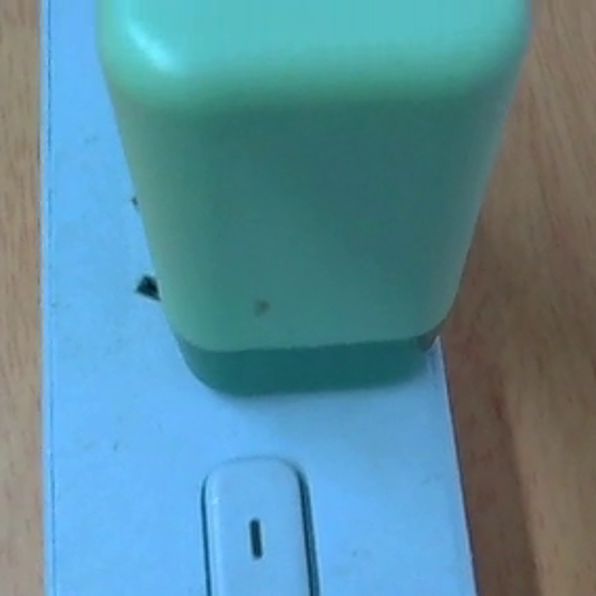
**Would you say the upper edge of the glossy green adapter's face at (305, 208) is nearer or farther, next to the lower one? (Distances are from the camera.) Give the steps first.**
Normal (right, down, forward): x=0.07, y=0.87, z=-0.49
Result: Nearer.

